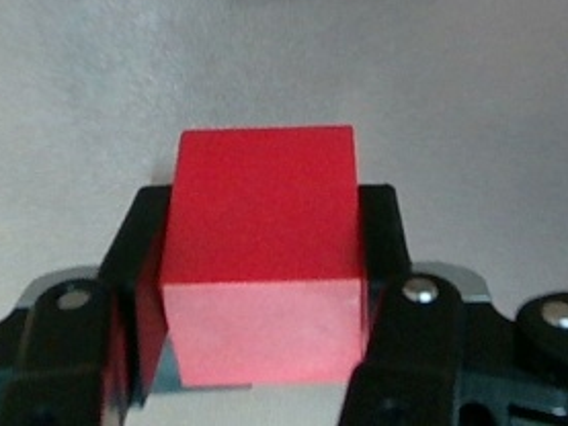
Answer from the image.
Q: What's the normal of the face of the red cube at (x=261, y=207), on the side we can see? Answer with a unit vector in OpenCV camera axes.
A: (-0.06, -0.62, -0.78)
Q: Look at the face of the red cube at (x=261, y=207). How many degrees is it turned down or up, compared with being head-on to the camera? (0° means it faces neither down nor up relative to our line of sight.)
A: up by 39°
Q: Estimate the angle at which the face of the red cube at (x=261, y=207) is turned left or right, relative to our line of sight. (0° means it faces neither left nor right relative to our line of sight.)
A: left by 6°
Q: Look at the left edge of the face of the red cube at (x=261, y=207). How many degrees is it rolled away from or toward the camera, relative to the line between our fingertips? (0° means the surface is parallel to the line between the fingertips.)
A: away by 1°
